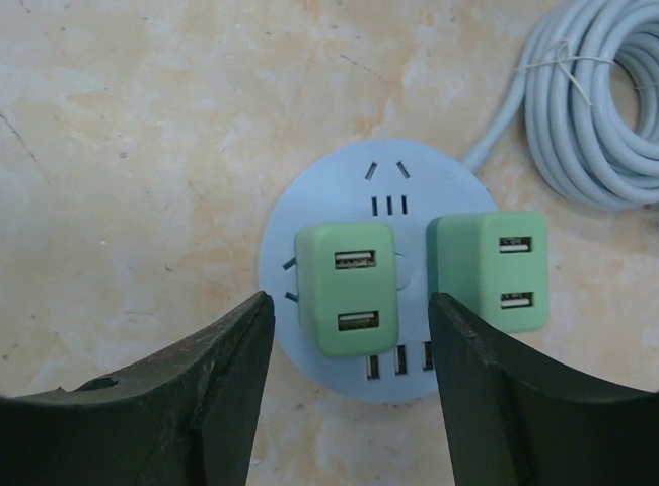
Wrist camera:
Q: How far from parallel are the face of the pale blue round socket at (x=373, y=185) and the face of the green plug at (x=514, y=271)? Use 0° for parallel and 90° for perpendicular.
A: 2°
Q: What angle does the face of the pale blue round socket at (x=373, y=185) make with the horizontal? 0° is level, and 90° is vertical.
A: 1°
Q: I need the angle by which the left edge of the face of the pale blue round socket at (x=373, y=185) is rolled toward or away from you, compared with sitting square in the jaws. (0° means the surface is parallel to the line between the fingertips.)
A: 14° toward
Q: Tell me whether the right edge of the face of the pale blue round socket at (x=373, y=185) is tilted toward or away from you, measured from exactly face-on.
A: Away
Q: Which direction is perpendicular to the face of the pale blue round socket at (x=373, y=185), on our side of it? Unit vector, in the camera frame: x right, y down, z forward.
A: x=0.17, y=-0.01, z=-0.99
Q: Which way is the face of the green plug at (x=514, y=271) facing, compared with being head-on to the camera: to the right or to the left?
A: Right
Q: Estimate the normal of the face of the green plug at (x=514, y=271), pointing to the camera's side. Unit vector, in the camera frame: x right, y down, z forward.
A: x=0.14, y=0.01, z=-0.99
